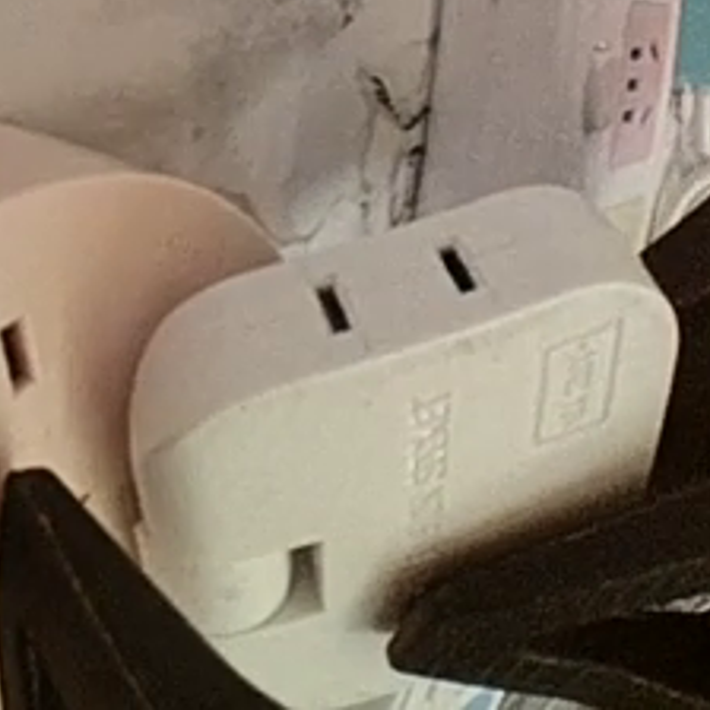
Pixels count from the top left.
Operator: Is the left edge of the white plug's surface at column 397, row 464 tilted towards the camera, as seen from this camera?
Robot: Yes
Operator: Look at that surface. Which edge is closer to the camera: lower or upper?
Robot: The upper edge
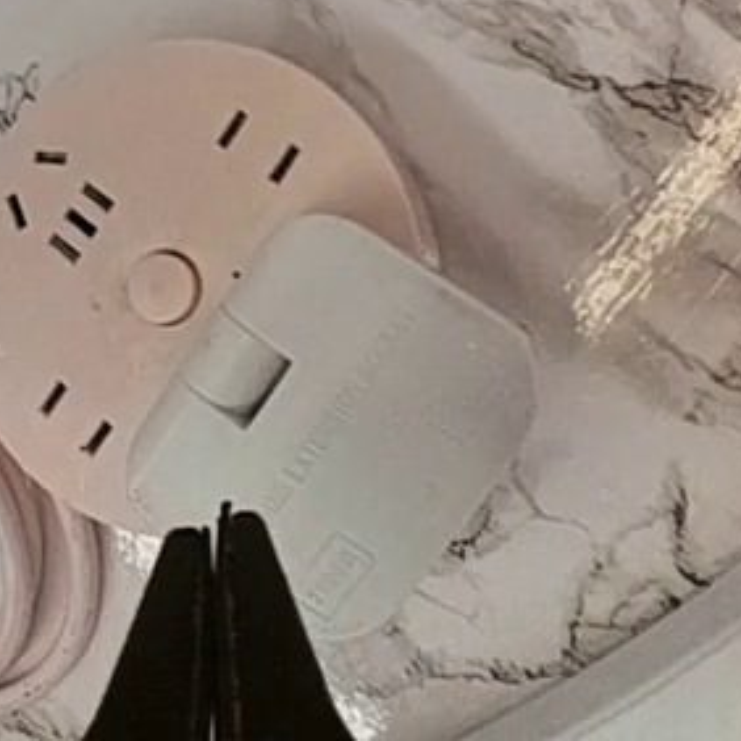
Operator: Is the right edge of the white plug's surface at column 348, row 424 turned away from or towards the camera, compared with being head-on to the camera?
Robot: Towards
